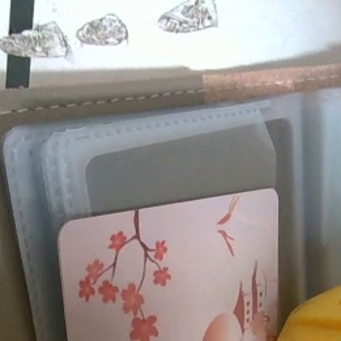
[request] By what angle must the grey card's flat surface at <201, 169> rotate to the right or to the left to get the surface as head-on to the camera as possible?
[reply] Turn it left by 45 degrees.
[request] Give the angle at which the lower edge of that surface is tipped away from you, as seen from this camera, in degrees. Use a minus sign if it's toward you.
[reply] -6
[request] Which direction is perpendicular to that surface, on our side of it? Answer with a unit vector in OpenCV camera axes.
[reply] (0.66, -0.07, -0.75)
